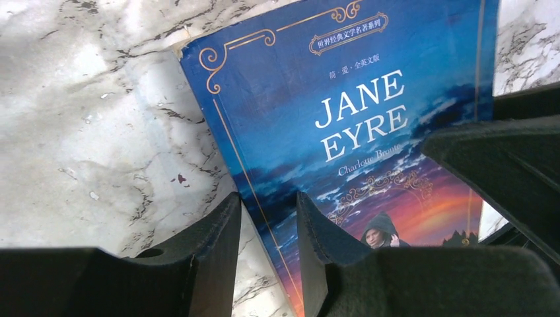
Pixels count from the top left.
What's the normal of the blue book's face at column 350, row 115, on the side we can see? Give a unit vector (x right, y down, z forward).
(0.32, 0.39, -0.86)
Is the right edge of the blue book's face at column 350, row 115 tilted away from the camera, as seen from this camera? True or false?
True
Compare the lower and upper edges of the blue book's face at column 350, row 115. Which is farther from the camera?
Lower
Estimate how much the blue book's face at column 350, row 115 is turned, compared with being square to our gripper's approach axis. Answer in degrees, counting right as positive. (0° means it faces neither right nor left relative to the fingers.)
20
